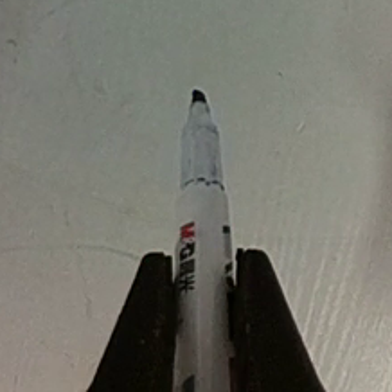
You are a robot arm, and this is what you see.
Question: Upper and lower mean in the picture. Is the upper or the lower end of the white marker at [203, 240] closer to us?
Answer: The lower end

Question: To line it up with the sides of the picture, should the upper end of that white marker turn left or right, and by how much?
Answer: 0 degrees

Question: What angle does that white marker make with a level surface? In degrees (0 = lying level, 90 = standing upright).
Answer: 44 degrees

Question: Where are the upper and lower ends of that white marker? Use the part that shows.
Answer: [201, 90] and [204, 391]

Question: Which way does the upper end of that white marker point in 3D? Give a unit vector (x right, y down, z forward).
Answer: x=0.01, y=-0.63, z=0.78

